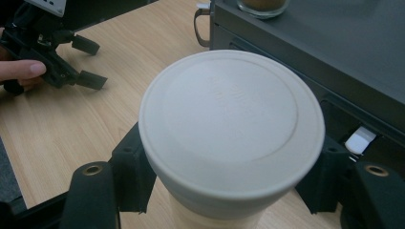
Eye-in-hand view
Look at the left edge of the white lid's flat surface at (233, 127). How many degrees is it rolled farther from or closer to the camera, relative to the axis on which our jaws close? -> 0°.
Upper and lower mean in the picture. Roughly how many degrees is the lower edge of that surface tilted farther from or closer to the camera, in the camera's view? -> 33° closer.
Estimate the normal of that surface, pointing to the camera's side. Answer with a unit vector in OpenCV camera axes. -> (0.01, -0.58, -0.81)
